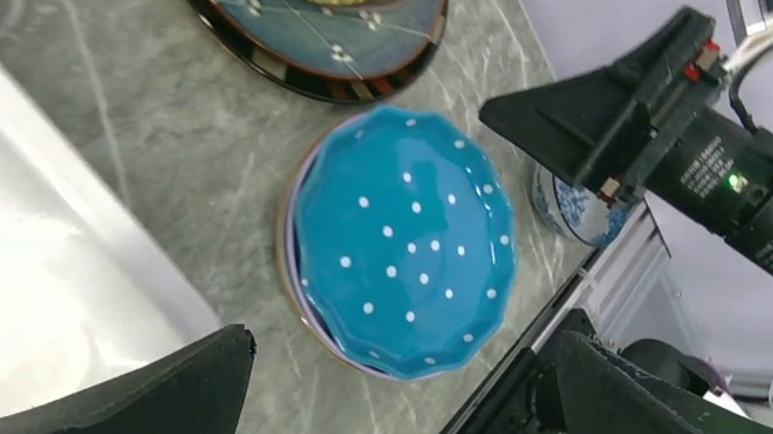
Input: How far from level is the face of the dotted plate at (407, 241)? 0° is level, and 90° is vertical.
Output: 2°.
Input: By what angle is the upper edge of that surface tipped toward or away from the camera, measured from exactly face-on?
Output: 5° away from the camera.
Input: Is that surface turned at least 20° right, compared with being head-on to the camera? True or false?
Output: True.
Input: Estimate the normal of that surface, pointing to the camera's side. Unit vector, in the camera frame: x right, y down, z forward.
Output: (0.54, -0.11, -0.83)
